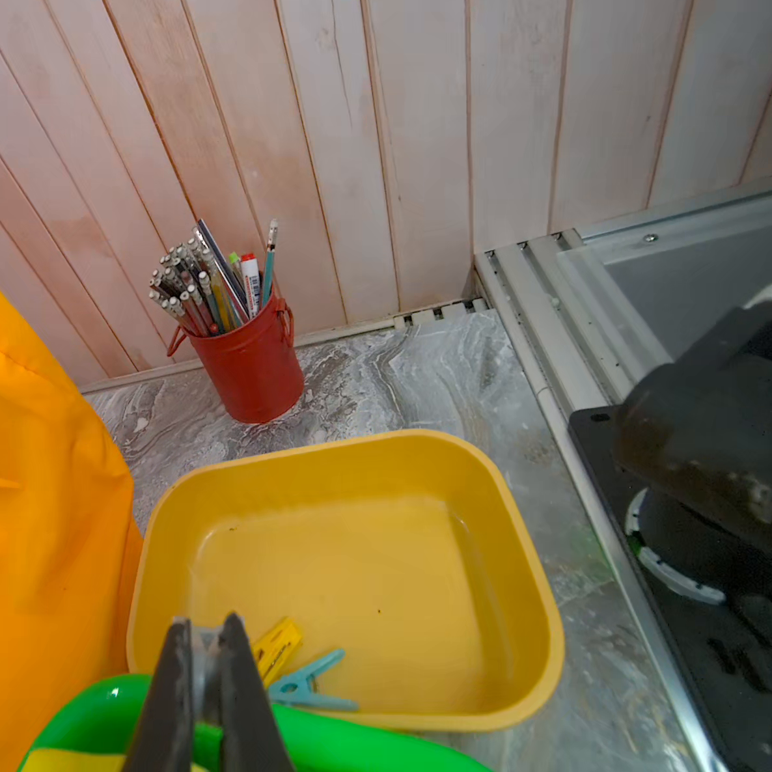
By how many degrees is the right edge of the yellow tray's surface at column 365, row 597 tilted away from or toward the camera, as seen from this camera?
8° toward the camera

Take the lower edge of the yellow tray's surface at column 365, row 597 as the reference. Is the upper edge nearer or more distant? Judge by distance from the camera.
more distant

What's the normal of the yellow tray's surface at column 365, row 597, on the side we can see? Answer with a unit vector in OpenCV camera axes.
[-0.12, -0.67, -0.74]

